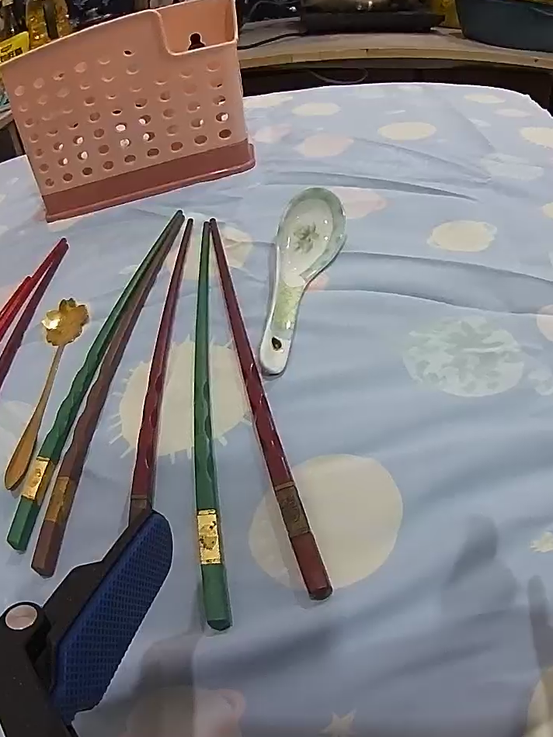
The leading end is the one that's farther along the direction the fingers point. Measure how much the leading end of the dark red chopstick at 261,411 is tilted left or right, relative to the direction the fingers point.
25° left
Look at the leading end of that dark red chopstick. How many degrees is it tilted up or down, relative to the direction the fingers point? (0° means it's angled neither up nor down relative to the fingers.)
33° up
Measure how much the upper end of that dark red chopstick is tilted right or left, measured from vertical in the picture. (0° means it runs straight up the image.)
16° left
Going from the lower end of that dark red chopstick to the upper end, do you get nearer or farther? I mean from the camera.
farther
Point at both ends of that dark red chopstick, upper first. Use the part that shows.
212,219 and 322,598
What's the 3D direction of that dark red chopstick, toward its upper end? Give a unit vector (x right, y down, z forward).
[-0.23, -0.68, 0.69]
